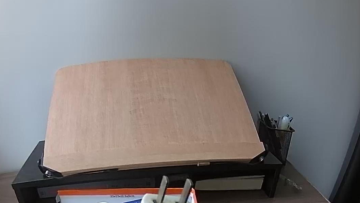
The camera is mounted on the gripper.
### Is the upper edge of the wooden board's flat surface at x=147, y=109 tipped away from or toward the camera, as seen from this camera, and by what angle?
away by 40 deg

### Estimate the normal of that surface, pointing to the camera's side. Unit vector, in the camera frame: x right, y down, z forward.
[0.14, -0.66, -0.74]

